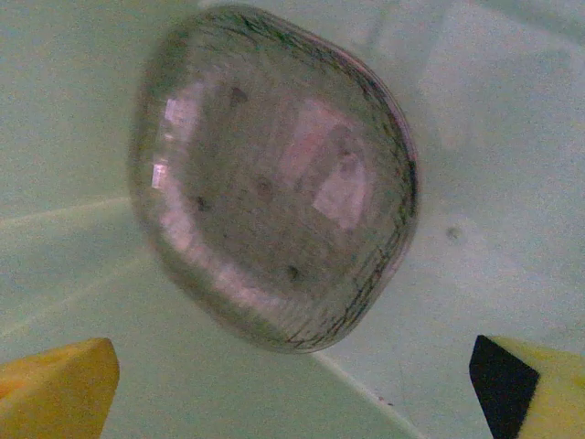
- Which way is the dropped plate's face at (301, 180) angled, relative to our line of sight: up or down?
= down
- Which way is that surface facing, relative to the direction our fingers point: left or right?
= left
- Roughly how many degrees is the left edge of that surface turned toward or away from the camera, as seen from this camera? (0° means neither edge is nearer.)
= away by 27°
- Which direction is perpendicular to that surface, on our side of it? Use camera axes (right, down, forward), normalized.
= x=-0.47, y=0.27, z=-0.84
